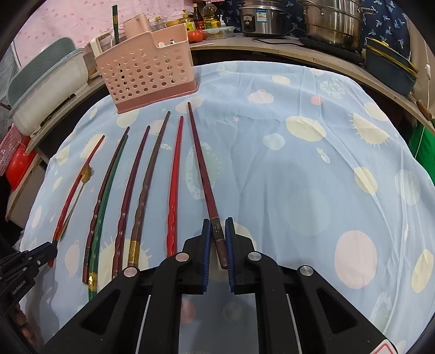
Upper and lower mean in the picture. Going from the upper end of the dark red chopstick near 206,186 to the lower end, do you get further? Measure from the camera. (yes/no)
no
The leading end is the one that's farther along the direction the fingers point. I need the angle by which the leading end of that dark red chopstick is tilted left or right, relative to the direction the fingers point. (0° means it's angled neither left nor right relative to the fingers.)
left by 16°
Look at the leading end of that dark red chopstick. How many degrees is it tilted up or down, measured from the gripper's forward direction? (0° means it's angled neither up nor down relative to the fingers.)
up by 37°
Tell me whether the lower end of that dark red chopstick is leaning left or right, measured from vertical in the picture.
right
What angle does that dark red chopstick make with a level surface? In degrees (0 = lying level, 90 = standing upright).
2°
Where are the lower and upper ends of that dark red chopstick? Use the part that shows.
227,269 and 188,102
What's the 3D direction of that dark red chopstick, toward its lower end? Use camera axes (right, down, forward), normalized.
[0.22, 0.74, -0.64]
